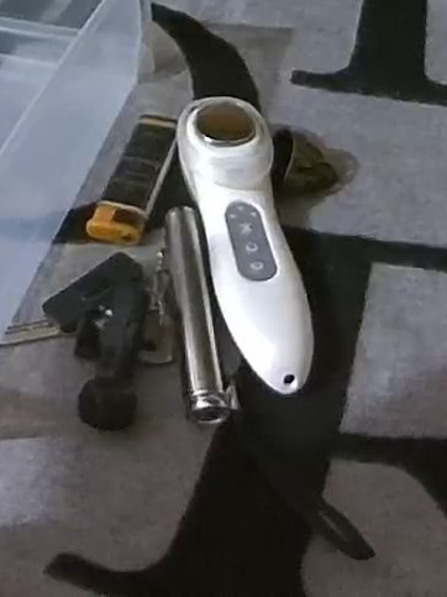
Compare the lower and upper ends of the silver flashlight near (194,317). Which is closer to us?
Lower.
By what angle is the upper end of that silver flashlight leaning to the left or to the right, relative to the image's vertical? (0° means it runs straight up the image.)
8 degrees left.
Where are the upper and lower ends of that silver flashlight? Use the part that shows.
(179,207) and (210,425)
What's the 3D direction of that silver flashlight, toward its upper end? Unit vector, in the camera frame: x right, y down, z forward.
(-0.13, -0.80, 0.59)
